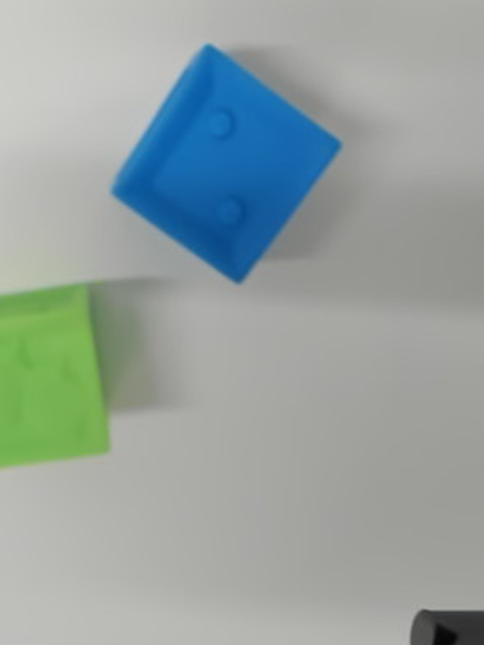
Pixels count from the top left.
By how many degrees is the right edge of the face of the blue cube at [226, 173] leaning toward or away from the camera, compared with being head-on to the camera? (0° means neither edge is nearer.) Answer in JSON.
{"direction": "away", "degrees": 5}
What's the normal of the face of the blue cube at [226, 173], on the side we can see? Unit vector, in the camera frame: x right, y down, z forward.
(0.11, 0.15, -0.98)
